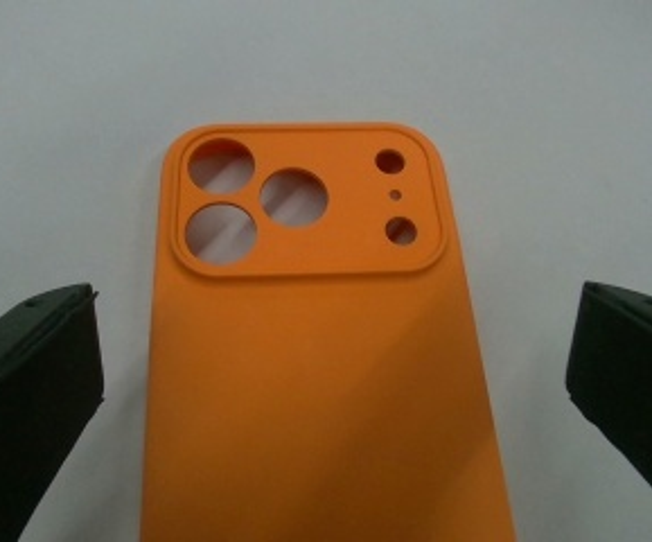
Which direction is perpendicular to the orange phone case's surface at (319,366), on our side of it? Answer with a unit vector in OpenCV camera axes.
[0.12, -0.36, -0.93]
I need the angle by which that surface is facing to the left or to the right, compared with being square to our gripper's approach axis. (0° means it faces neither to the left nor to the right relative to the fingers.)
3° right
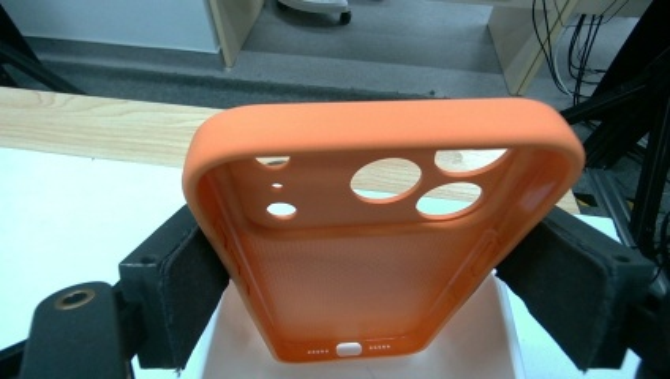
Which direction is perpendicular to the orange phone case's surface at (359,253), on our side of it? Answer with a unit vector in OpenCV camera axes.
[0.05, 0.74, -0.67]
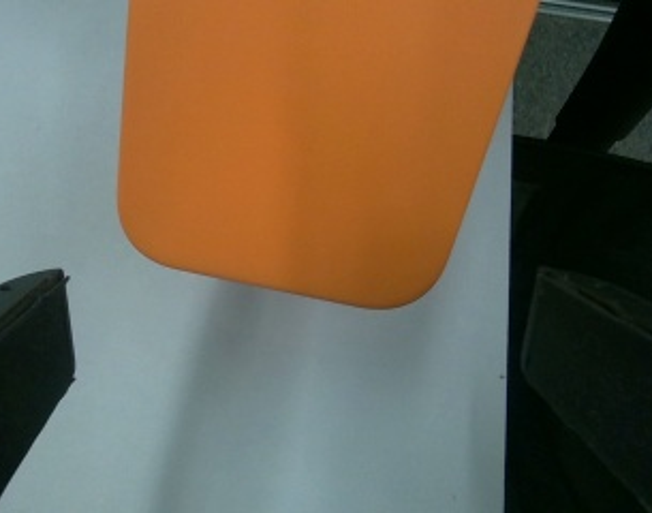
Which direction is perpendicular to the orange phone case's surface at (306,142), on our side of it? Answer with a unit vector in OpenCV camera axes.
[0.04, 0.38, -0.92]
